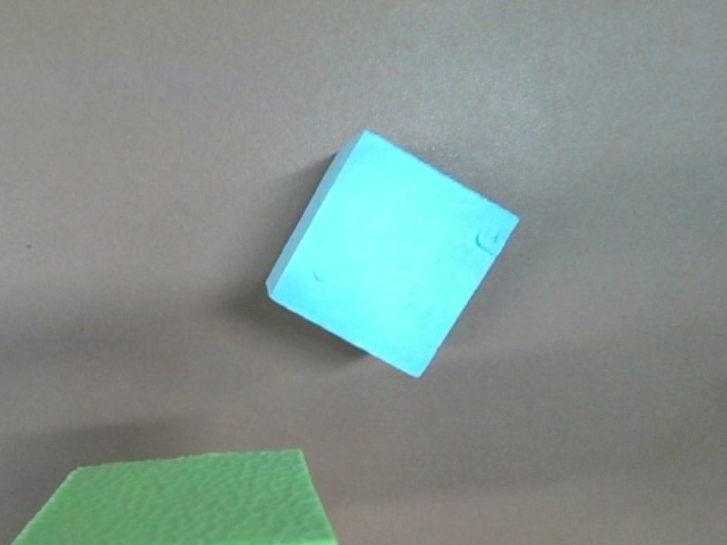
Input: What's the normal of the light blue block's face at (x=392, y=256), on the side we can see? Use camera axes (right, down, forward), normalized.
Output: (0.13, 0.01, -0.99)
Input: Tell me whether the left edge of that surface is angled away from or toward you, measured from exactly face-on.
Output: Toward me.
